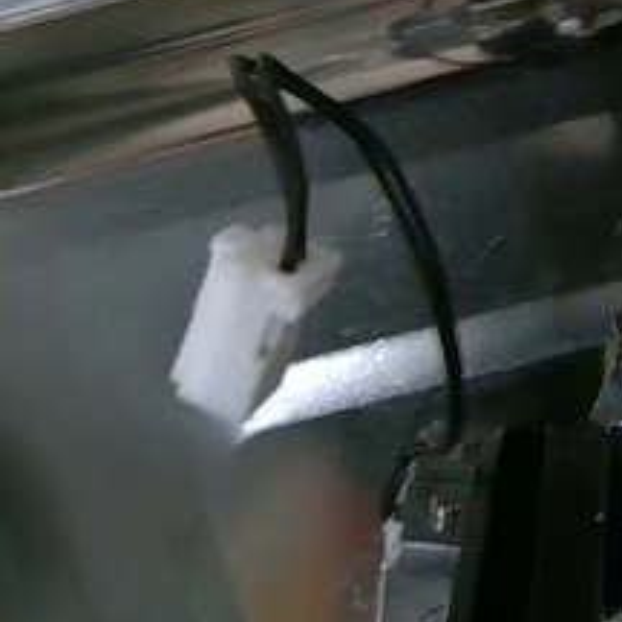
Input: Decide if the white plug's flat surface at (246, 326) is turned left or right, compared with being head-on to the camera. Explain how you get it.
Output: Normal (right, down, forward): [-0.27, 0.40, -0.88]
Result: Left.
